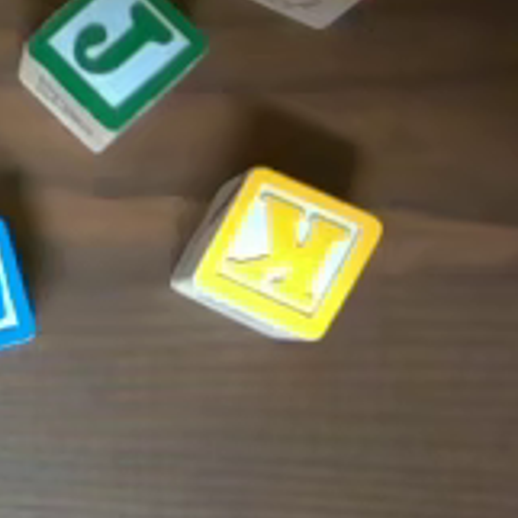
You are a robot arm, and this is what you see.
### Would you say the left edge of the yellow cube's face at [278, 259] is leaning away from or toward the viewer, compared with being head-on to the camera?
toward the viewer

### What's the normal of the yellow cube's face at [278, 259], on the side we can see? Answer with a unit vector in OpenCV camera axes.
x=0.23, y=-0.06, z=-0.97

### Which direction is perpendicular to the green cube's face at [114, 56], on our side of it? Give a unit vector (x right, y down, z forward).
x=0.23, y=-0.07, z=-0.97

